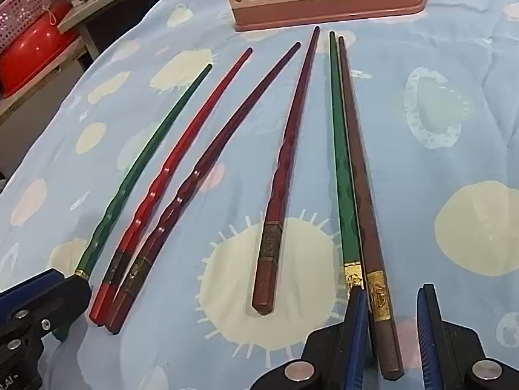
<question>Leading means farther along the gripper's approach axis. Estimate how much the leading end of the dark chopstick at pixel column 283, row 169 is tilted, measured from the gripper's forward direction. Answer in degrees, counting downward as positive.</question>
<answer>-36</answer>
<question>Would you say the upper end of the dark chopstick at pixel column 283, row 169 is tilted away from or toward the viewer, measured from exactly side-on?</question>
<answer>Away from the viewer.</answer>
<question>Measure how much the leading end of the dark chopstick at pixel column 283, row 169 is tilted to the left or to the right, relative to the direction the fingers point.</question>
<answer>4 deg to the left.</answer>
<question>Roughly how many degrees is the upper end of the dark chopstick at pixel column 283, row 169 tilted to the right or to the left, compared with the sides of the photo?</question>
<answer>11 deg to the right.</answer>
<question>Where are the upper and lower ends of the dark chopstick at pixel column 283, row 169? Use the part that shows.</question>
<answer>column 317, row 26 and column 261, row 314</answer>
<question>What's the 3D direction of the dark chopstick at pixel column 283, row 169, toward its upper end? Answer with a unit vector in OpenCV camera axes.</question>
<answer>(0.17, -0.76, 0.63)</answer>
